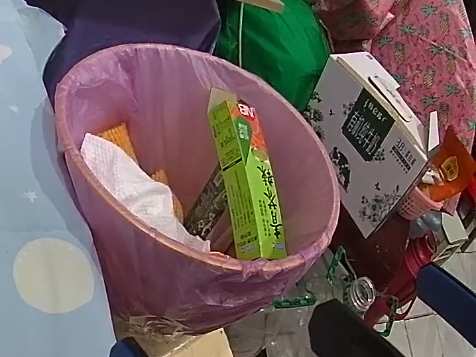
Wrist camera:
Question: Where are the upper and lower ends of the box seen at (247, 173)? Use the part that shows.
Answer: (222, 86) and (263, 262)

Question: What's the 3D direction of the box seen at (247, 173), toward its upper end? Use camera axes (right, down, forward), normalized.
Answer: [-0.20, -0.90, 0.39]

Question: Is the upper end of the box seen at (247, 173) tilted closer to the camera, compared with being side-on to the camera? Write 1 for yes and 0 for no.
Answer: 0

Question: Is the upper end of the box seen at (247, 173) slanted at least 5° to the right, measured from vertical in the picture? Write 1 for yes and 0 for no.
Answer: 0

